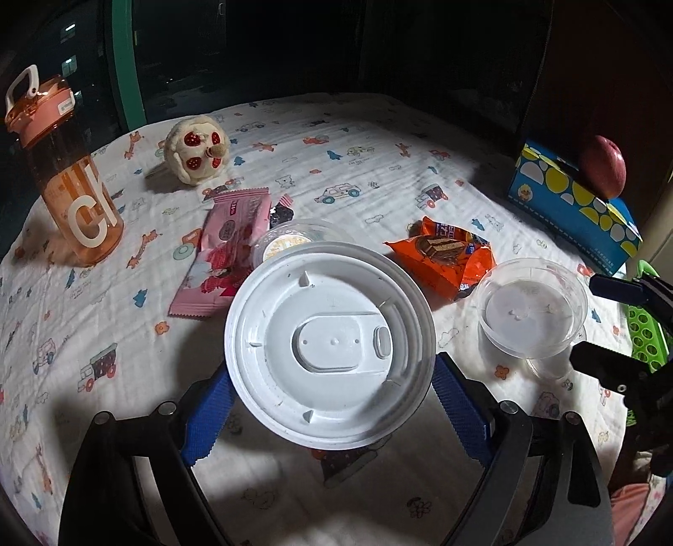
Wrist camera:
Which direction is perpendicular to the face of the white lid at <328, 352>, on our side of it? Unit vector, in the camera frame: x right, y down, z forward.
(0.15, -0.50, -0.85)
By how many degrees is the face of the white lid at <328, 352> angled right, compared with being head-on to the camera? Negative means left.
7
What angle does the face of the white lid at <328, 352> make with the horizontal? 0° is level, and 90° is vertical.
10 deg
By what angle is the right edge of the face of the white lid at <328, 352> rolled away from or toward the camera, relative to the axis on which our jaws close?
away by 8 deg
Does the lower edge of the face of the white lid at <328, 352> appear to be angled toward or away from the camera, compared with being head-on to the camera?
toward
